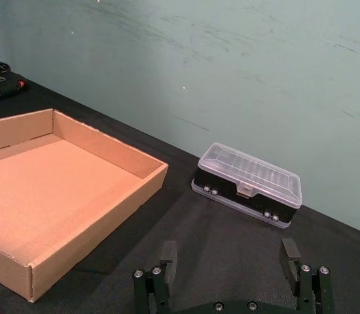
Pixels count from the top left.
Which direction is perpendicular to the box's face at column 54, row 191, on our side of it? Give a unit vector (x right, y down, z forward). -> (0.26, -0.85, -0.47)
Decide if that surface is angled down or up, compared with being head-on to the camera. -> Up
